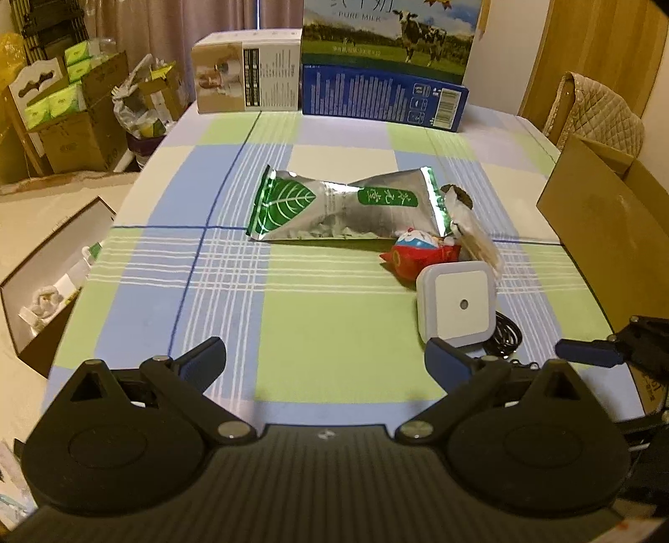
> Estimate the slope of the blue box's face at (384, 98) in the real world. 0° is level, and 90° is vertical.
89 degrees
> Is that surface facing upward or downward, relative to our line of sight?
down
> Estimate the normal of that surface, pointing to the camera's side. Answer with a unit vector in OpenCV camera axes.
x=0.00, y=0.78, z=-0.63
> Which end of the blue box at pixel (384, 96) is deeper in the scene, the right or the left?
right
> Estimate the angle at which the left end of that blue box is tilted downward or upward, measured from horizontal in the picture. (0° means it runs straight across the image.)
up by 8 degrees
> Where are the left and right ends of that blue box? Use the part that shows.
(302, 89) and (465, 112)
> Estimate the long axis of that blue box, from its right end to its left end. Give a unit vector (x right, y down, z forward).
x=-1.00, y=-0.06, z=-0.07
